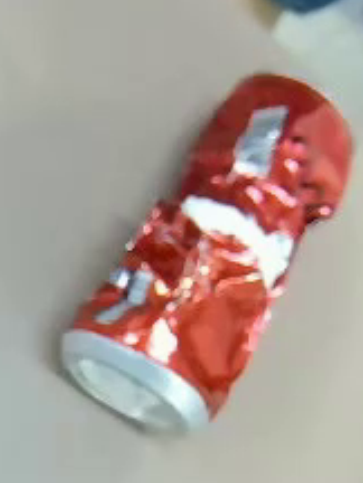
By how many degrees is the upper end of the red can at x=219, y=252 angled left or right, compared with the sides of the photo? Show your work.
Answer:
Ends: upper x=317, y=91; lower x=113, y=410
Result: 33 deg right
